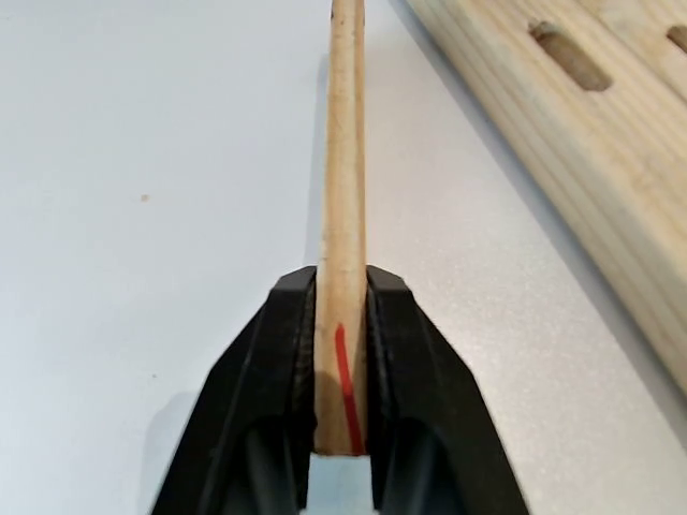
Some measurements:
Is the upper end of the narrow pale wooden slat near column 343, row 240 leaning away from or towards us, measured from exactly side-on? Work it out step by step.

Ends: upper column 348, row 0; lower column 339, row 454
Axis, lower to upper (right, down, forward): [0.02, -0.90, 0.44]
Result: Away

